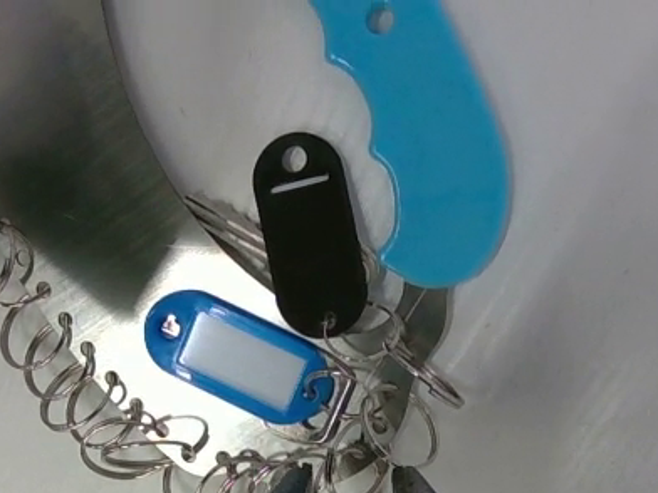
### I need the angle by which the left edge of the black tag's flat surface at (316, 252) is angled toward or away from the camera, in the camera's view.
15° away from the camera

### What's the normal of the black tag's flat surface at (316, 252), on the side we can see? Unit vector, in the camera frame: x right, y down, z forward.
x=-0.25, y=-0.04, z=-0.97

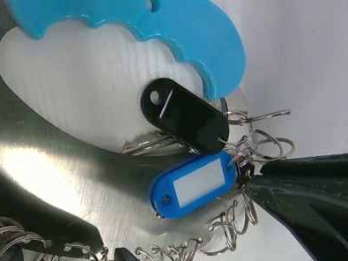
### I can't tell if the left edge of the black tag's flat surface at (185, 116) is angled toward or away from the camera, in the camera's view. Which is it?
toward the camera

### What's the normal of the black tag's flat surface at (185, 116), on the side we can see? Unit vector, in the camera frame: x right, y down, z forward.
x=0.49, y=-0.02, z=-0.87

